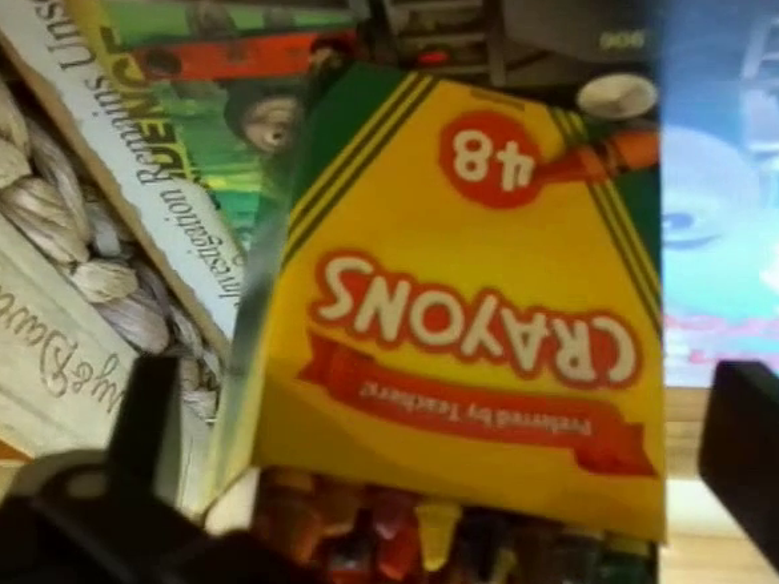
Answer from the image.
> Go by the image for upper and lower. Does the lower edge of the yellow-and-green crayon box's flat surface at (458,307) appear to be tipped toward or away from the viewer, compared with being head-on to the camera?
Toward the viewer
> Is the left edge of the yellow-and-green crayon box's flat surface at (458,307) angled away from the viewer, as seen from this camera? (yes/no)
No
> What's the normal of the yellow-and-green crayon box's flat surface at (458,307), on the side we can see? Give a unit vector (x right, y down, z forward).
(0.29, -0.37, -0.88)
